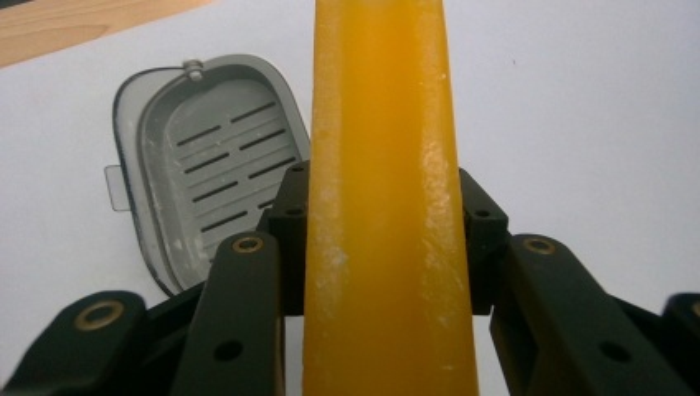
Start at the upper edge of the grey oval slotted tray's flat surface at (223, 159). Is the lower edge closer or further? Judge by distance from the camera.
closer
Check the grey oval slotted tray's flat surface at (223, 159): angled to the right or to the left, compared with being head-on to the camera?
left
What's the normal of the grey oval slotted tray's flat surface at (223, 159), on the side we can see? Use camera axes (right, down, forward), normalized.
x=-0.12, y=-0.19, z=-0.98
